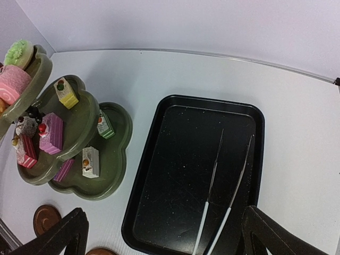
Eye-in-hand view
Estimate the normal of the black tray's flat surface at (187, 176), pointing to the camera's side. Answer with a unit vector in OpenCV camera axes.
x=-0.17, y=-0.42, z=-0.89

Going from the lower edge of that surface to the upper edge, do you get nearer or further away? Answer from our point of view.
Further away

